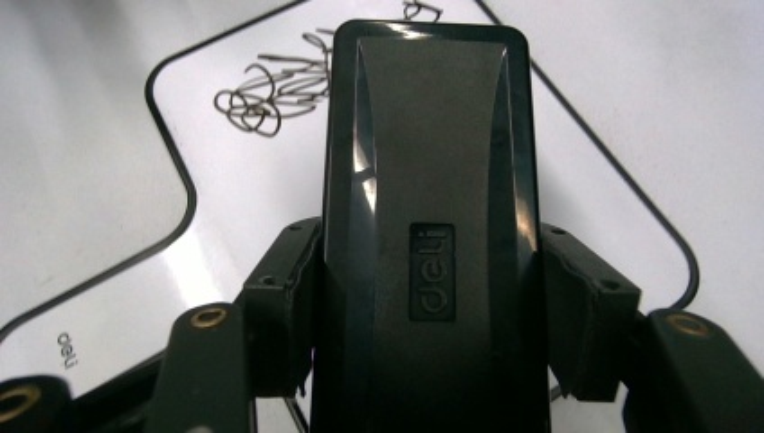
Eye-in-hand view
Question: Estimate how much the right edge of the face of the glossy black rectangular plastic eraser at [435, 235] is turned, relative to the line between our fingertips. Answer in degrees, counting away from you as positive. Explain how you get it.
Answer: Normal (right, down, forward): x=-0.01, y=-0.16, z=-0.99
Line between the fingertips: x=1.00, y=0.01, z=0.01
Result: -1

